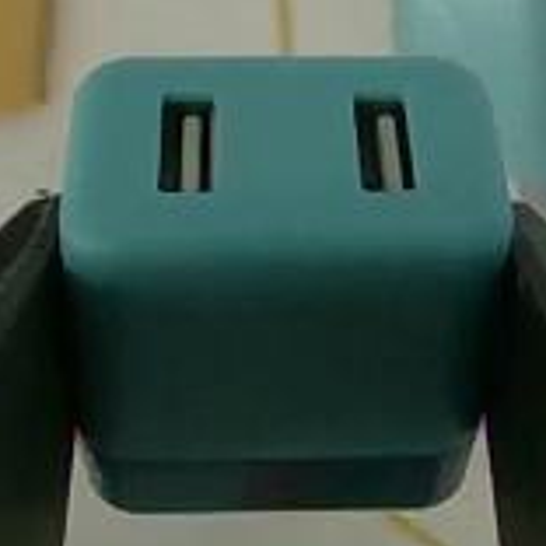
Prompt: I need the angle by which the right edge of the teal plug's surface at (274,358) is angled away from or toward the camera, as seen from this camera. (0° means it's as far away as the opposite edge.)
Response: 5° away from the camera

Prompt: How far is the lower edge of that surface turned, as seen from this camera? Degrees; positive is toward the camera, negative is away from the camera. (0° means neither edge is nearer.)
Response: -49

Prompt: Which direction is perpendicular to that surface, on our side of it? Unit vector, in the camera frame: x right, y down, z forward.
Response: (0.05, 0.71, -0.70)

